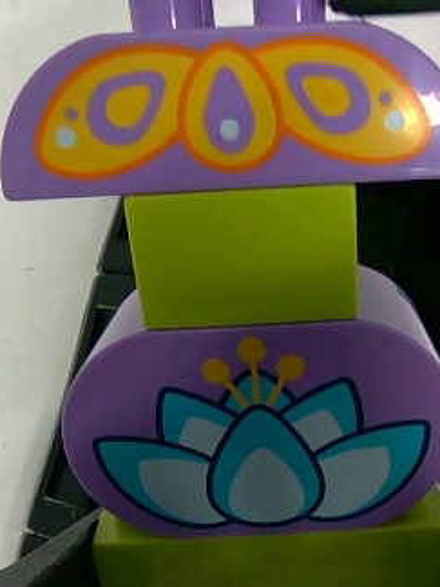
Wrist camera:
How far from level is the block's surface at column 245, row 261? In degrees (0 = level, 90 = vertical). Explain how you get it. Normal (right, down, forward): x=-0.09, y=0.31, z=-0.95
Up: x=0.36, y=-0.17, z=-0.92
Result: 38°.
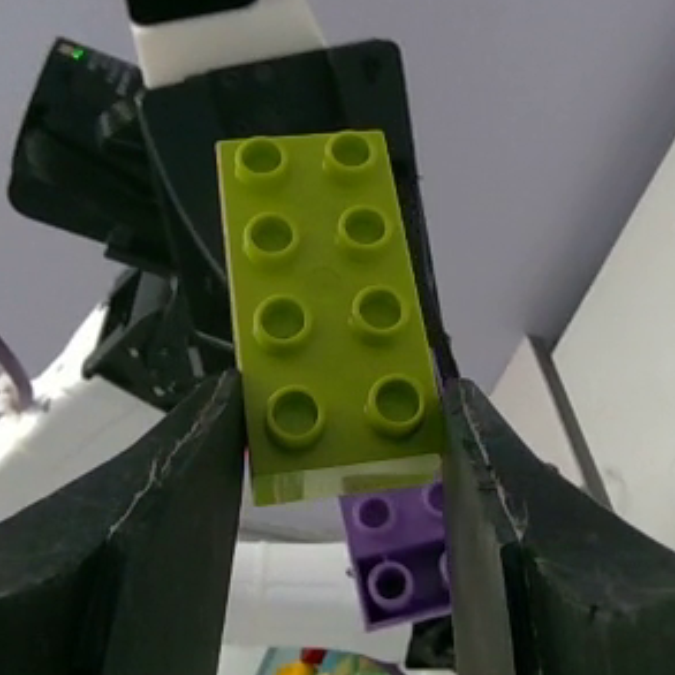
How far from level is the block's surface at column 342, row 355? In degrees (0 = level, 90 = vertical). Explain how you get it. Normal (right, down, forward): x=0.01, y=-0.47, z=-0.88
Up: x=-0.94, y=-0.25, z=-0.22
Result: 72°.
